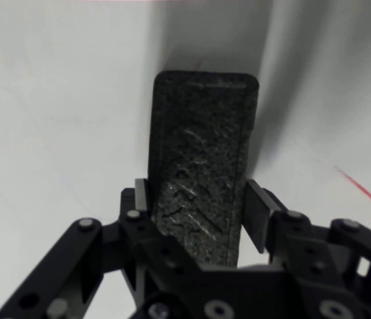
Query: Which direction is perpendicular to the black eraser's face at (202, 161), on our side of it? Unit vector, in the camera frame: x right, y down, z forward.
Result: (0.05, 0.15, -0.99)
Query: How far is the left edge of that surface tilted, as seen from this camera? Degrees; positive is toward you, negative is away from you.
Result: 6
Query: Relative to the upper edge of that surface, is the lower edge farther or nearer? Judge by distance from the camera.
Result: farther
